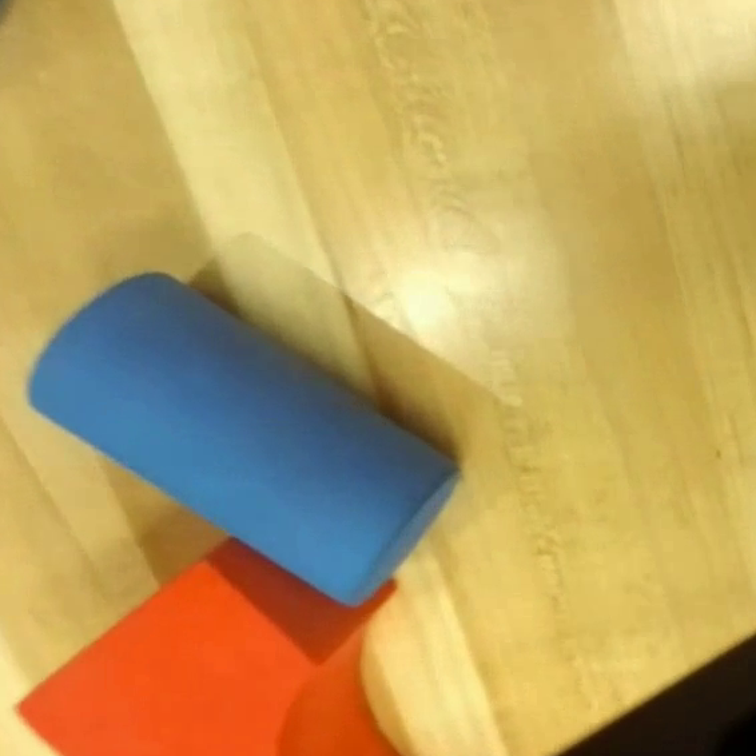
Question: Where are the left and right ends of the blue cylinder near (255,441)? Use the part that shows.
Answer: (68,321) and (415,543)

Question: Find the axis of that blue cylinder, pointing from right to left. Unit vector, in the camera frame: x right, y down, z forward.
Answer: x=-0.79, y=-0.58, z=0.21

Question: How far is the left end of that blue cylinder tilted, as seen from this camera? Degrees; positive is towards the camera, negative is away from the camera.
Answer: -15

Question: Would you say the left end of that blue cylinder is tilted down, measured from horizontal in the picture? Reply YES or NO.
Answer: NO

